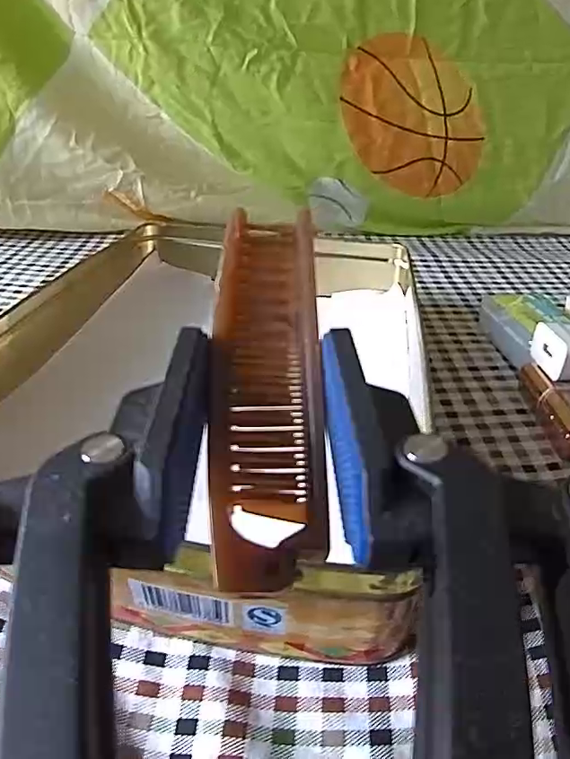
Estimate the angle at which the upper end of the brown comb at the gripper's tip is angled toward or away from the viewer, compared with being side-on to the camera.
away by 29 degrees
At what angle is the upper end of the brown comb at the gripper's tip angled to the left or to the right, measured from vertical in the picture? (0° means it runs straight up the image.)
right by 1 degree
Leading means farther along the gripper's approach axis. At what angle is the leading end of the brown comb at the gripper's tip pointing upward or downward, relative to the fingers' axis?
up by 29 degrees
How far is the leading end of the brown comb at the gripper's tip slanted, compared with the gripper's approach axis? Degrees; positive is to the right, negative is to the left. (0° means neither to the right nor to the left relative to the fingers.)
1
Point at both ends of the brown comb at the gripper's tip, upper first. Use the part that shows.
(270, 209) and (267, 594)
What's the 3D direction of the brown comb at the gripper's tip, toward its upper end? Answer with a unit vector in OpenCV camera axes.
(-0.01, -0.88, 0.47)
